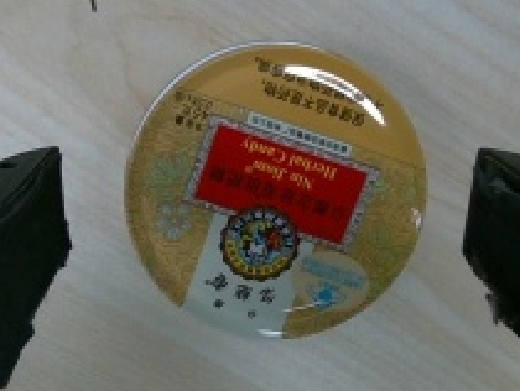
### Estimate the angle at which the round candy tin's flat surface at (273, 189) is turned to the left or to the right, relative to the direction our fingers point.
right by 1°

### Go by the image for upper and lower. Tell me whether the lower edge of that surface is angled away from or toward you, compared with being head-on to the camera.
away

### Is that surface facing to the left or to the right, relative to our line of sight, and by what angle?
right by 7°

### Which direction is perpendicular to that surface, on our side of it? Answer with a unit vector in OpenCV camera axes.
x=0.10, y=0.25, z=-0.96

